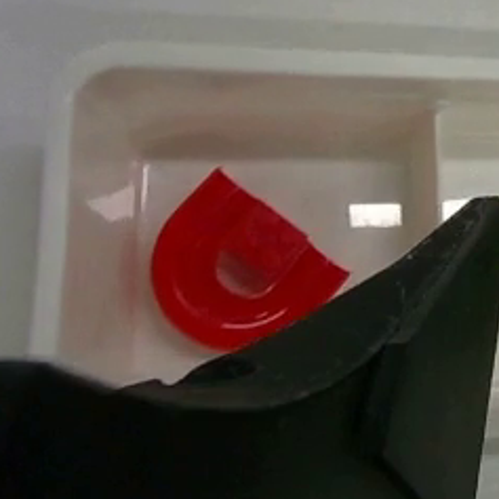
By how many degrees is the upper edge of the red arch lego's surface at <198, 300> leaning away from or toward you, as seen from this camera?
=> Toward by 6 degrees
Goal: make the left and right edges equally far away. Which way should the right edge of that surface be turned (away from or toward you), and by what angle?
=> Turn it toward me by 7 degrees
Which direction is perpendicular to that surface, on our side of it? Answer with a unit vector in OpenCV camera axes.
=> [0.17, 0.05, -0.98]
